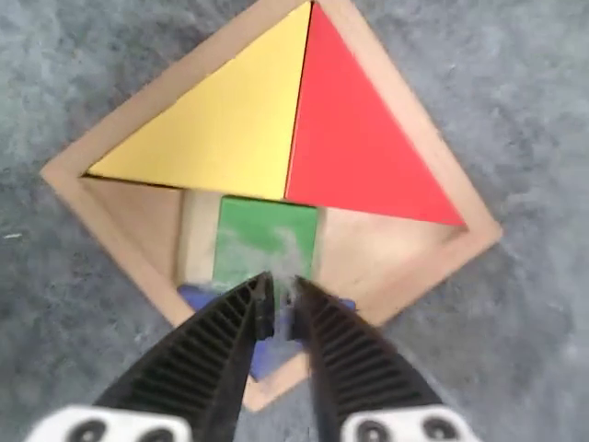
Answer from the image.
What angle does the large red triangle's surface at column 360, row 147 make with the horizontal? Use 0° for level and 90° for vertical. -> 3°
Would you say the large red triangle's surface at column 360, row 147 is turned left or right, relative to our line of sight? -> Right
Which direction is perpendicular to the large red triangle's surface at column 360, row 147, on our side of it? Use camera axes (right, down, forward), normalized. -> x=0.08, y=0.12, z=-0.99
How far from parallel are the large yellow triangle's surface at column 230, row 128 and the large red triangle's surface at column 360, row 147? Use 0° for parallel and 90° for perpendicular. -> 3°
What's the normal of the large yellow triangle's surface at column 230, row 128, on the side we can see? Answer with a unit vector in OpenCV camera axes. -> x=0.05, y=0.08, z=-1.00
